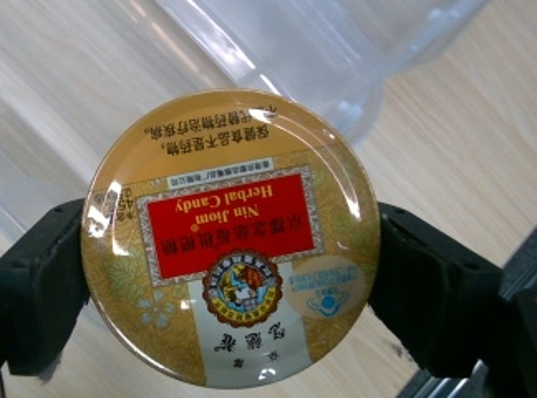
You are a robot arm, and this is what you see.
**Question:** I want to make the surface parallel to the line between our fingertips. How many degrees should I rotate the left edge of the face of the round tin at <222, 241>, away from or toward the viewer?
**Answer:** Turn it away from the viewer by 2 degrees.

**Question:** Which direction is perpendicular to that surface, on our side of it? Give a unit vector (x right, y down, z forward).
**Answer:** (0.24, 0.02, -0.97)

